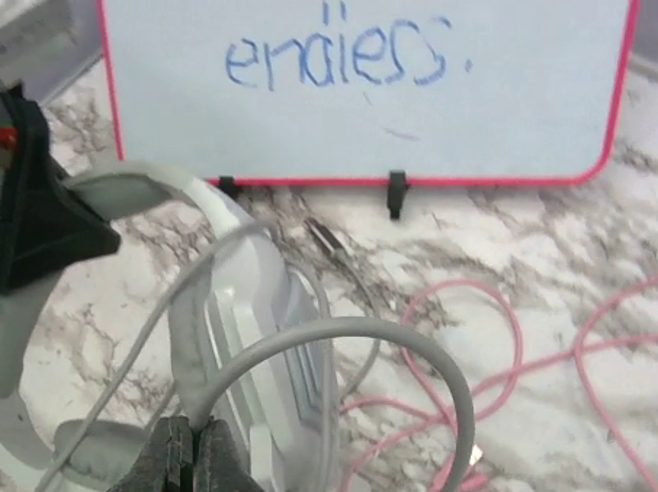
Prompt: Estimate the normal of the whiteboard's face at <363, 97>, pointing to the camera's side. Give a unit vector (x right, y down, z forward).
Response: (-0.18, 0.28, -0.94)

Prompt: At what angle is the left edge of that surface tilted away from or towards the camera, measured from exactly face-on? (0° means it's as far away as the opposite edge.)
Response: 8 degrees away from the camera.

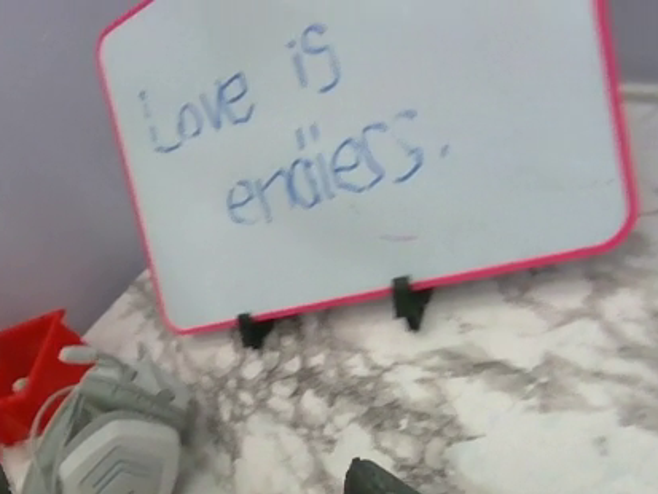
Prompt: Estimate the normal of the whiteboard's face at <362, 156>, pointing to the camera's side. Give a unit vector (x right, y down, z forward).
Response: (-0.51, 0.10, -0.86)

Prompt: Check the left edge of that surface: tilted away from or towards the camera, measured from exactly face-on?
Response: Away from the camera.

